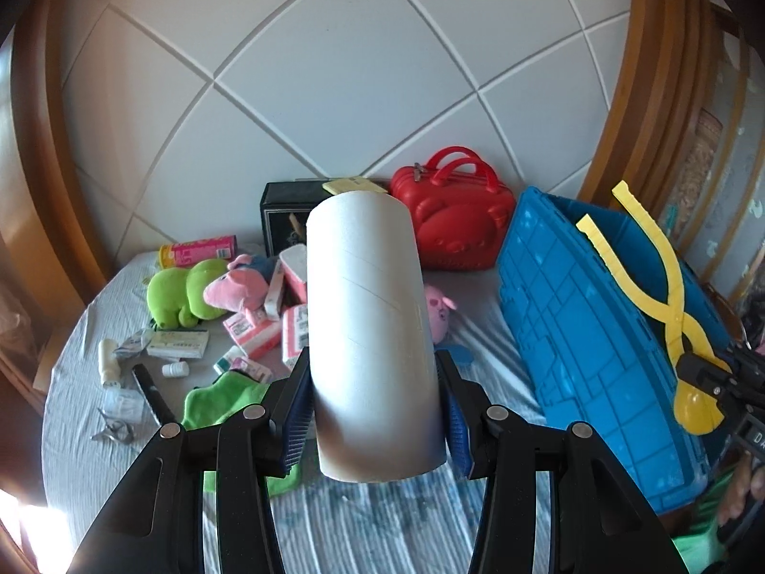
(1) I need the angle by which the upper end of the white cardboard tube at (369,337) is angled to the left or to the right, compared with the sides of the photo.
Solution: To the left by 6 degrees.
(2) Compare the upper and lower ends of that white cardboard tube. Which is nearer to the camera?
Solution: The lower end.
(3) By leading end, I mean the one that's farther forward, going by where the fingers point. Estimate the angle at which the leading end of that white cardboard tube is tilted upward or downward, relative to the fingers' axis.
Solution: Upward by 53 degrees.
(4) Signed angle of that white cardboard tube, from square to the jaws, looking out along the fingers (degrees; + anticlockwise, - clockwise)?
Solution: 8
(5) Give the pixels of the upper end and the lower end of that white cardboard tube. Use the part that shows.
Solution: (355,191) and (385,481)
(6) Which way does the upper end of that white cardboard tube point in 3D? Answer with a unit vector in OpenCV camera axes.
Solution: x=-0.11, y=-0.93, z=0.34
